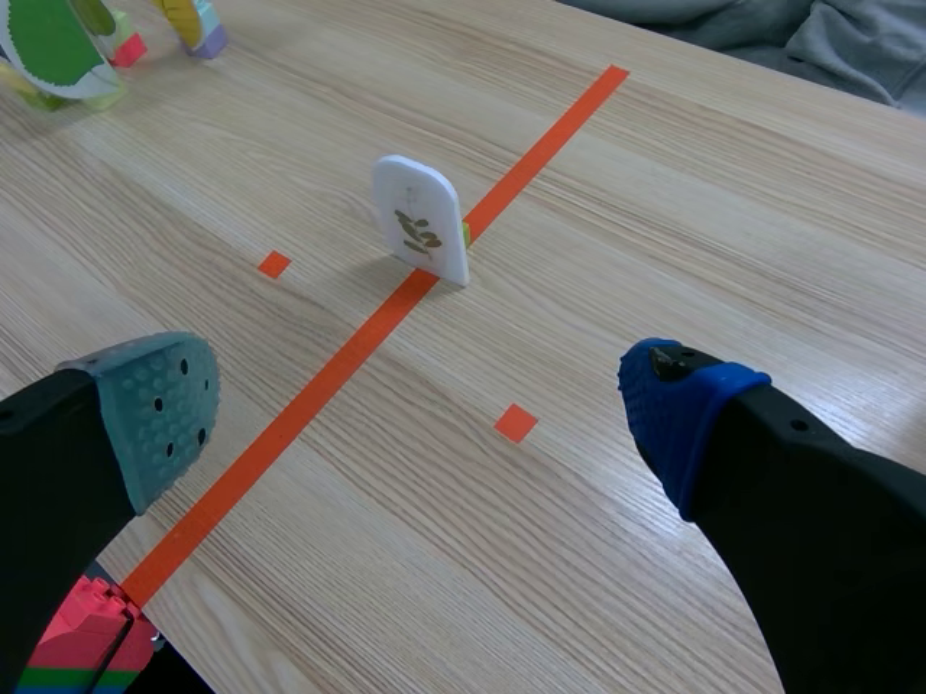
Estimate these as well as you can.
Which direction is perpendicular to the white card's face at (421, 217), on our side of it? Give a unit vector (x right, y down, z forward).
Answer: [-0.49, 0.76, -0.44]
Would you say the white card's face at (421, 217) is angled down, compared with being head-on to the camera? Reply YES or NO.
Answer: YES
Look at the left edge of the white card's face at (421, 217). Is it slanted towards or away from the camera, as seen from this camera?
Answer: away from the camera
